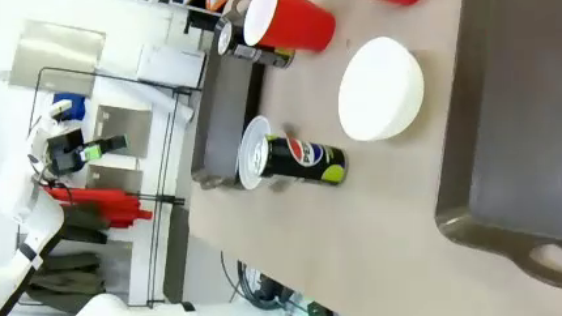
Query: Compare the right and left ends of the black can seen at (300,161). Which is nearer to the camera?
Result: left
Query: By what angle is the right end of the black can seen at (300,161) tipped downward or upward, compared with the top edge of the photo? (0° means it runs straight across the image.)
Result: 11 degrees down
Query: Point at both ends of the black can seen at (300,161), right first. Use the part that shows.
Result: (346,170) and (253,152)
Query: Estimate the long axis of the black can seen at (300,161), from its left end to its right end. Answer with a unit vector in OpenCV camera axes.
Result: (0.89, 0.18, 0.42)
